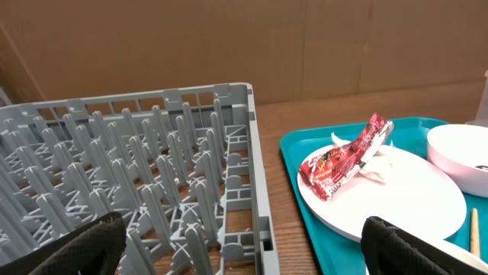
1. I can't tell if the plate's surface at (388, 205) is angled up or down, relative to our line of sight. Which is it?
up
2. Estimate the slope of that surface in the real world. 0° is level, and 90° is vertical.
1 degree
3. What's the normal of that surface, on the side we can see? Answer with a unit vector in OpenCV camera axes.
[-0.10, -0.86, -0.50]
